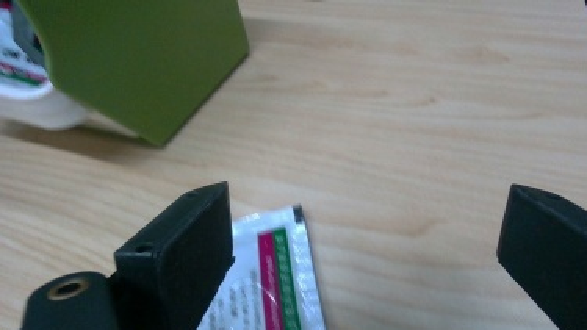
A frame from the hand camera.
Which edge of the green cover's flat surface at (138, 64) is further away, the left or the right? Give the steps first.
Normal (right, down, forward): x=0.90, y=0.19, z=-0.39
Result: Right

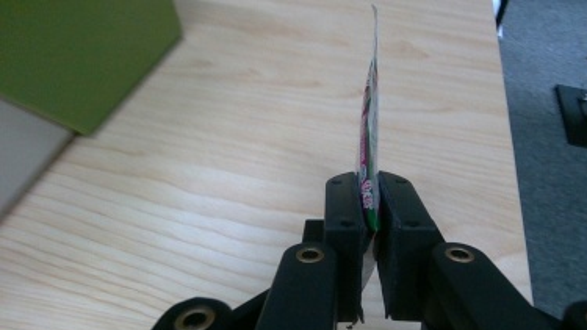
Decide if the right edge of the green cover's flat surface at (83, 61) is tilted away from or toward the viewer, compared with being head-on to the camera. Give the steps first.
Normal (right, down, forward): x=0.95, y=0.21, z=-0.21
Result: Away

